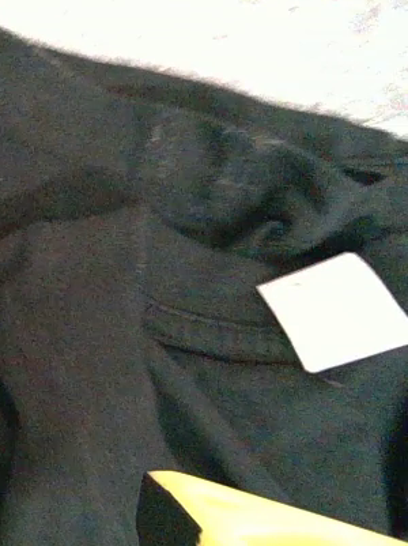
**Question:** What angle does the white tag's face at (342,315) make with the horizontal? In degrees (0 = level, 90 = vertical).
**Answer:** 47°

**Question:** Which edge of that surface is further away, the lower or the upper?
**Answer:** upper

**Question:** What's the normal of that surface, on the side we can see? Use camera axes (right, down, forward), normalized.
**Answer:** [-0.02, -0.30, -0.95]

